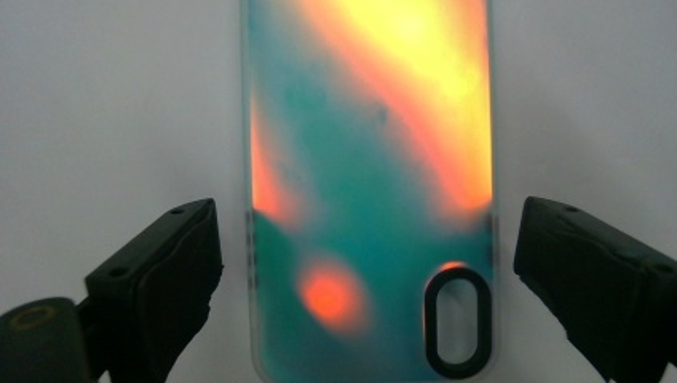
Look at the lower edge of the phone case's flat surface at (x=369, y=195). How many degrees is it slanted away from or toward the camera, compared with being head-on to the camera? Away from the camera by 1°
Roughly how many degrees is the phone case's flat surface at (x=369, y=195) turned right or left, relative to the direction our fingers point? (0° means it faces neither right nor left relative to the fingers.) Left by 1°
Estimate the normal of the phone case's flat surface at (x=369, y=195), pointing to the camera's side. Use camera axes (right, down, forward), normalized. [-0.01, 0.01, -1.00]
